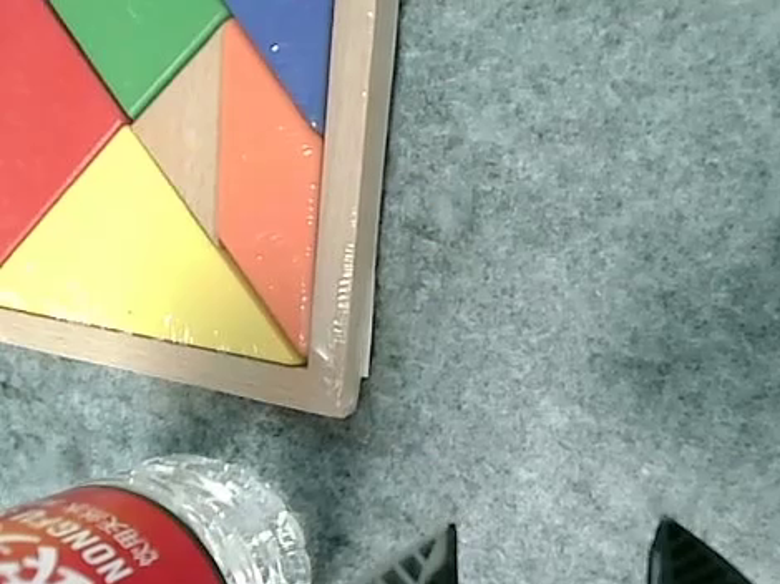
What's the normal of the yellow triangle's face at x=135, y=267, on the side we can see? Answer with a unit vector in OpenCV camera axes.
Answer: [-0.41, 0.09, -0.91]
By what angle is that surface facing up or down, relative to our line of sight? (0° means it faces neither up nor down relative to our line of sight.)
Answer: Down by 6 degrees
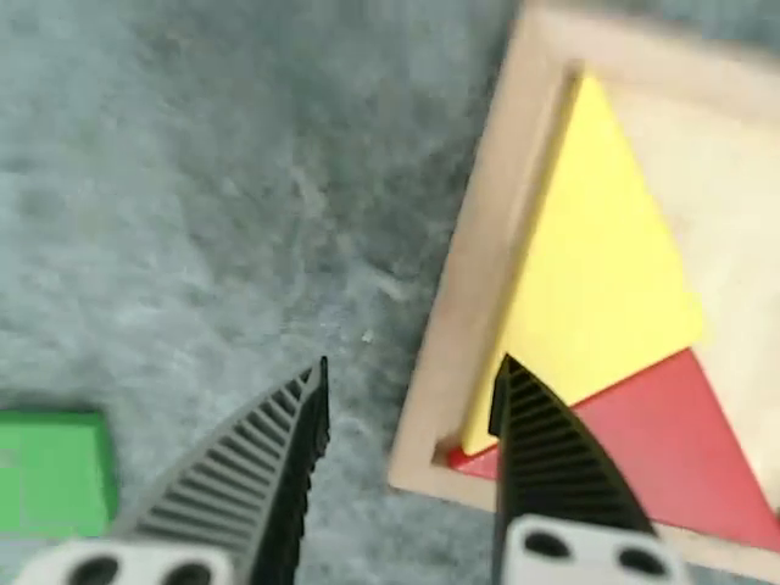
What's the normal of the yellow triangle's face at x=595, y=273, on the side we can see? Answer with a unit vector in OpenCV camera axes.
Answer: [0.01, 0.43, -0.90]
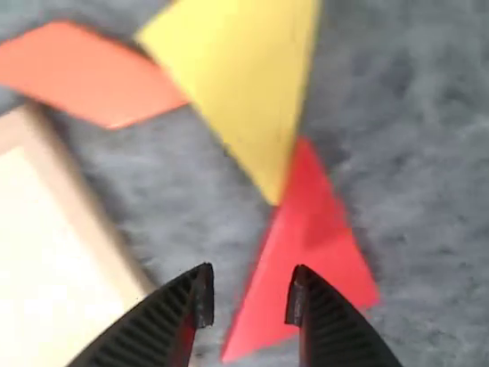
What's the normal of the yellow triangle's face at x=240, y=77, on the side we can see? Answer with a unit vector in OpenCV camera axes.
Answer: [0.22, 0.35, -0.91]
